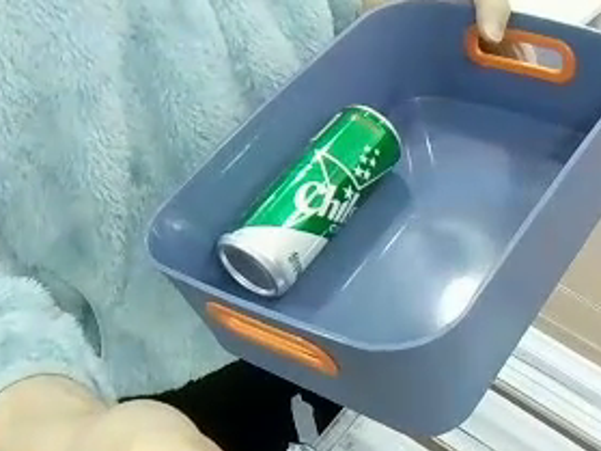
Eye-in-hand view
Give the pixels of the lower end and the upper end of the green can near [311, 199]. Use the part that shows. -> [240, 284] and [384, 117]
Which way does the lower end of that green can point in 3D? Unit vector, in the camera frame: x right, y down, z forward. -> x=-0.57, y=0.69, z=-0.45
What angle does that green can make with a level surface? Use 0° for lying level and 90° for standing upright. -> 1 degree.
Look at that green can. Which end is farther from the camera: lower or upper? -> Upper.
